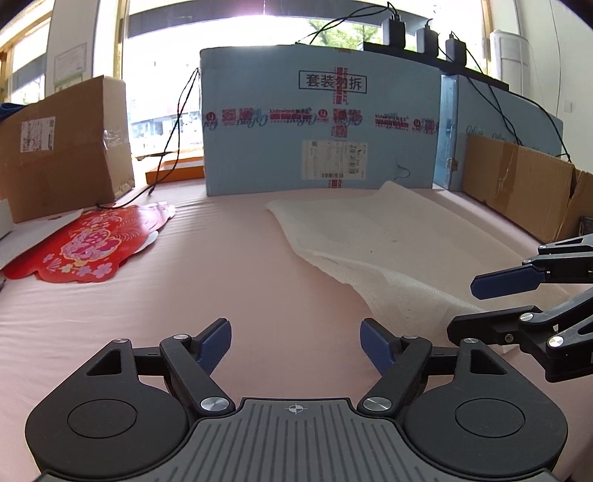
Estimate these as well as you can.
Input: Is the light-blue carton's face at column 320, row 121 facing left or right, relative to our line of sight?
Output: Right
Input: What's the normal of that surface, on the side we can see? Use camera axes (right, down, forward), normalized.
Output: x=0.17, y=0.40, z=-0.90
